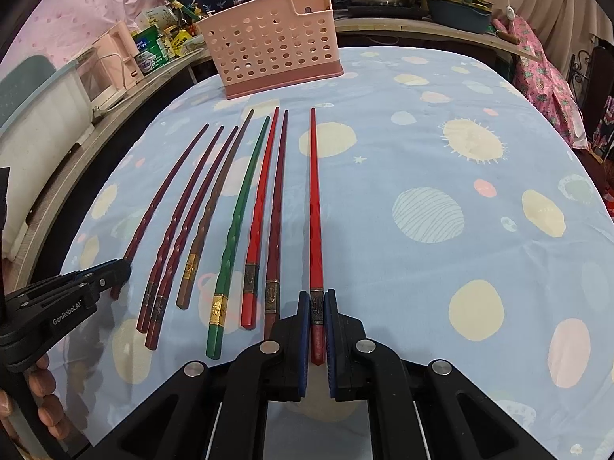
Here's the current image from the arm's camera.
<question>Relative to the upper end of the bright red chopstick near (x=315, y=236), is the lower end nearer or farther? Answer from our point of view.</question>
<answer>Nearer.</answer>
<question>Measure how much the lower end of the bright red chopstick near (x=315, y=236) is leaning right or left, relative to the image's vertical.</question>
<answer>1 degree right.</answer>
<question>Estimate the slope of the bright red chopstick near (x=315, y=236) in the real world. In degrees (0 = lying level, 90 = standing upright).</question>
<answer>1 degree.</answer>
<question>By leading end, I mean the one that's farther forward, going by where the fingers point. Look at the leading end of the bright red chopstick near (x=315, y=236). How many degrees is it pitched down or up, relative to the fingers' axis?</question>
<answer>42 degrees up.</answer>
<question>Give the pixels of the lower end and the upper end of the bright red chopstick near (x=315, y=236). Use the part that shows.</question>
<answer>(x=317, y=364) and (x=313, y=108)</answer>
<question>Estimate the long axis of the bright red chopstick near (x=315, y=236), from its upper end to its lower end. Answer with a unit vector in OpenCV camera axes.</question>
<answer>x=0.00, y=0.82, z=-0.58</answer>
